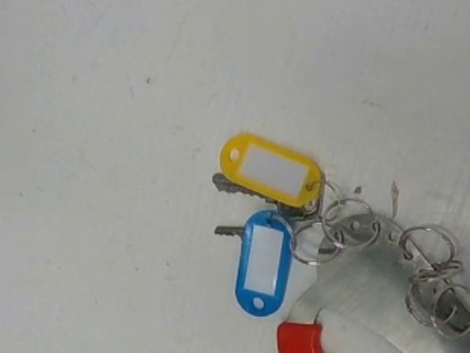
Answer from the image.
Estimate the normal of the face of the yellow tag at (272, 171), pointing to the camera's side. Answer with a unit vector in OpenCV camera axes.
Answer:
[-0.46, -0.18, -0.87]
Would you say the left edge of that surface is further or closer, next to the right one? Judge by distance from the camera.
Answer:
further
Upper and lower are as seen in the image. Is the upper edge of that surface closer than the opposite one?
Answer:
no
